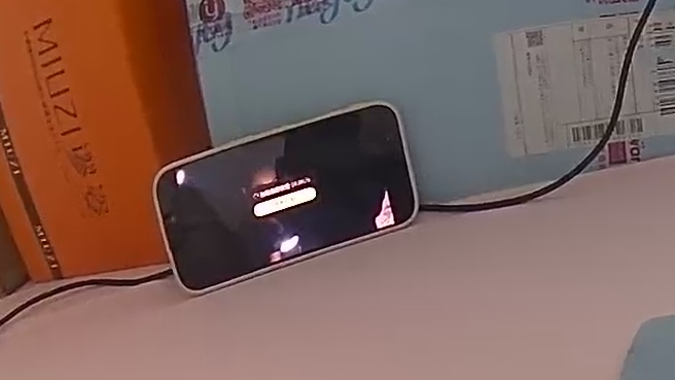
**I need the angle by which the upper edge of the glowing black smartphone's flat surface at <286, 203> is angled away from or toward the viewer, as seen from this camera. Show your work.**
Normal (right, down, forward): x=0.02, y=0.07, z=-1.00
Result: Toward by 5°

